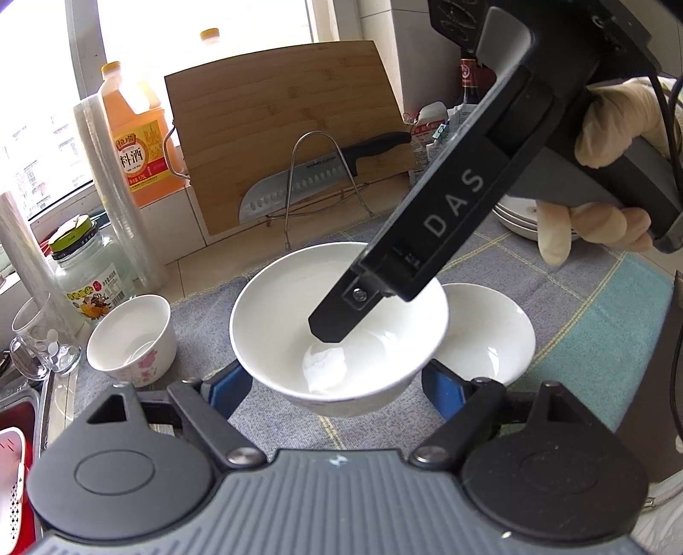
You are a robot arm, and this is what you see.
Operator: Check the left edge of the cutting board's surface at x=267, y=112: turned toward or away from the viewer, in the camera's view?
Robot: Toward the viewer
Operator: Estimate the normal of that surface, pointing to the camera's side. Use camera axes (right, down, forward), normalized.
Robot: x=0.40, y=0.13, z=-0.91
